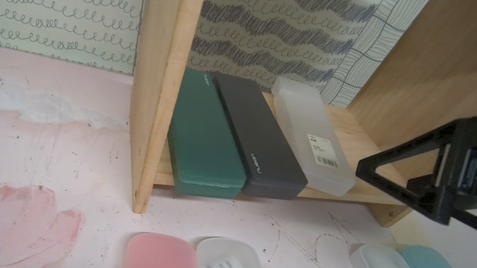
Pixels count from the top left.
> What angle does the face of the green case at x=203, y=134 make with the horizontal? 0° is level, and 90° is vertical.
2°
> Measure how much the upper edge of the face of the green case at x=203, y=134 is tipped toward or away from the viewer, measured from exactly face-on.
away by 53°
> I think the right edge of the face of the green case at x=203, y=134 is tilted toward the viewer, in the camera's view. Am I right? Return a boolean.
false
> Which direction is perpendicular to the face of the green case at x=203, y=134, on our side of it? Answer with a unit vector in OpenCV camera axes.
x=0.38, y=-0.76, z=-0.53
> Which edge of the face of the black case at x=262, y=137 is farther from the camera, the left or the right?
right
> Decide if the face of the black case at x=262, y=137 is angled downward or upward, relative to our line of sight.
up
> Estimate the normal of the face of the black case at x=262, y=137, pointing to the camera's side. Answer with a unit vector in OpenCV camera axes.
x=0.40, y=-0.76, z=-0.52
